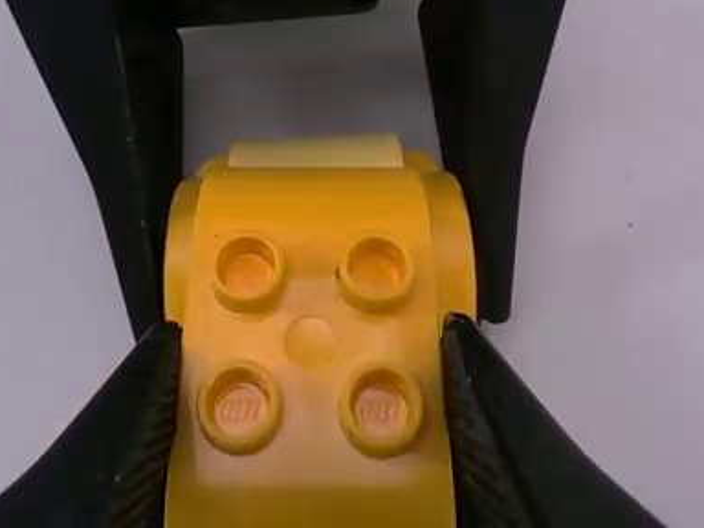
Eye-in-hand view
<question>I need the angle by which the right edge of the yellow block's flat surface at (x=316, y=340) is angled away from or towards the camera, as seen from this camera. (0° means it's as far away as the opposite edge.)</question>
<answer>0°</answer>
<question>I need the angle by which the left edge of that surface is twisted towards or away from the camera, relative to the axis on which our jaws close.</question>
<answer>0°</answer>
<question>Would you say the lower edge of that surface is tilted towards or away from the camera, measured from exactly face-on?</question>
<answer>Towards</answer>
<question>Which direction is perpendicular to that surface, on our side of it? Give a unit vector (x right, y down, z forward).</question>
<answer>(0.05, -0.34, -0.94)</answer>
